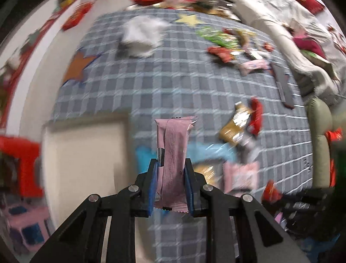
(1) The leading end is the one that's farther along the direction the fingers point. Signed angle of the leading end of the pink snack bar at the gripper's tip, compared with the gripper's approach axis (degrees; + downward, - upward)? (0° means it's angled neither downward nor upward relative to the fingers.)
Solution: -65
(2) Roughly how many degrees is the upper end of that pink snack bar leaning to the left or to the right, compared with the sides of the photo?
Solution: 1 deg right.
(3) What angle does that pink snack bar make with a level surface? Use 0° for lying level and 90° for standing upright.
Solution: 4 deg.
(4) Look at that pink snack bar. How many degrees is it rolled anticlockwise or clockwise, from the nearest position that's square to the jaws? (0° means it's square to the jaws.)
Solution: 1 deg clockwise.
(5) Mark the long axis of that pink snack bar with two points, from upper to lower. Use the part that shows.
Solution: x=172, y=115 and x=170, y=211
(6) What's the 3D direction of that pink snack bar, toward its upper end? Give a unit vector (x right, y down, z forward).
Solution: (0.01, -0.99, 0.16)
